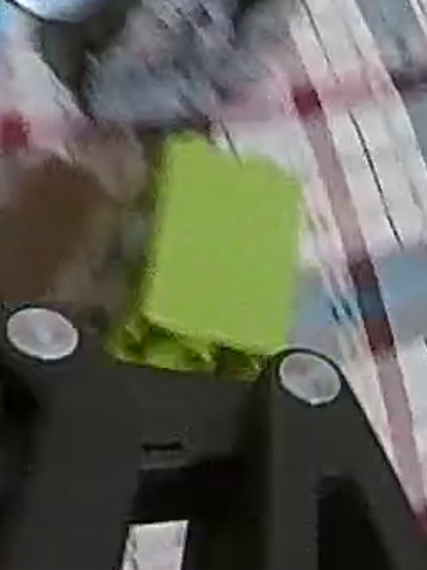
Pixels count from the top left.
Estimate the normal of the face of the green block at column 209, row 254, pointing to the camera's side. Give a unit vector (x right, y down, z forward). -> (0.46, -0.40, -0.79)
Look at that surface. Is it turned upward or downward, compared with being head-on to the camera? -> Upward
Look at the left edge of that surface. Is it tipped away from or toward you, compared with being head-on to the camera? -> Toward me
